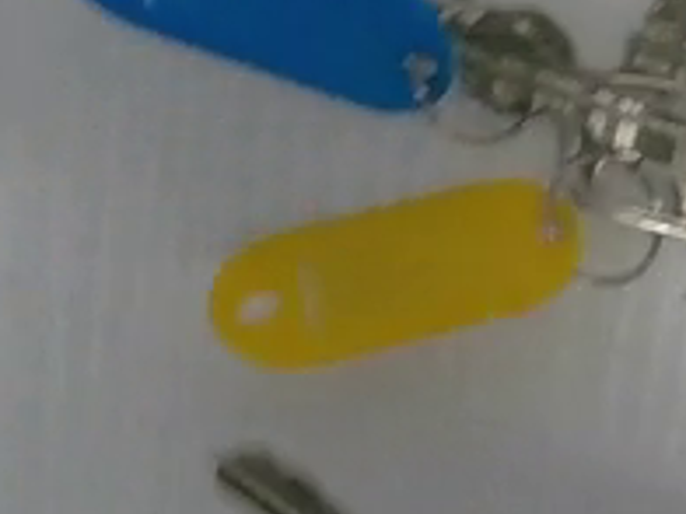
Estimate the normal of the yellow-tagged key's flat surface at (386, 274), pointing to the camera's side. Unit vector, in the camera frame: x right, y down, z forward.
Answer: [-0.27, -0.47, -0.84]
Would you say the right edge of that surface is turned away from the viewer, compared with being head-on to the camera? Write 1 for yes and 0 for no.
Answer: 0
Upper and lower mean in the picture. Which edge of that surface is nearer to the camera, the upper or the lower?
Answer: Lower
